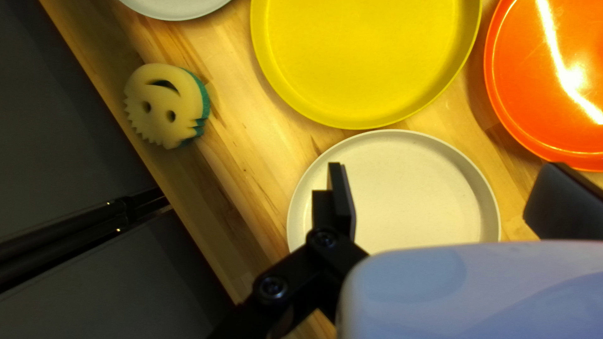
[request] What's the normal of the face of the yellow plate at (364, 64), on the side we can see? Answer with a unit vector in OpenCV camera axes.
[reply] [-0.18, 0.14, -0.97]
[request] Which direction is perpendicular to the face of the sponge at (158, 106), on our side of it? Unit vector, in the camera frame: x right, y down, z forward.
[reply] [-0.17, 0.14, -0.97]
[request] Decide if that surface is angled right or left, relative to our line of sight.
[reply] left
